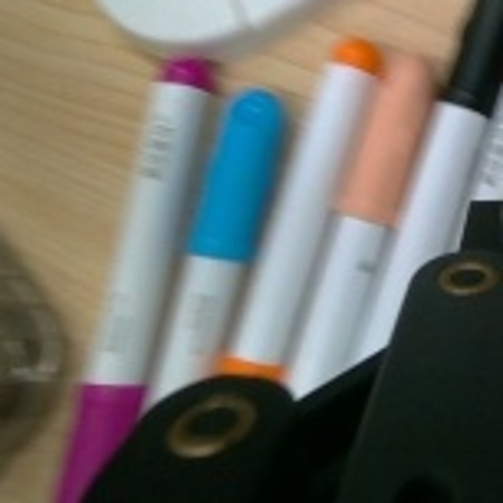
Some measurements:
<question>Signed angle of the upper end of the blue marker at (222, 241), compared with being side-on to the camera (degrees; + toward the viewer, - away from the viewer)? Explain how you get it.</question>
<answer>Ends: upper (265, 91); lower (175, 408)
Axis, lower to upper (right, down, forward): [0.22, -0.98, -0.03]
Result: 1</answer>
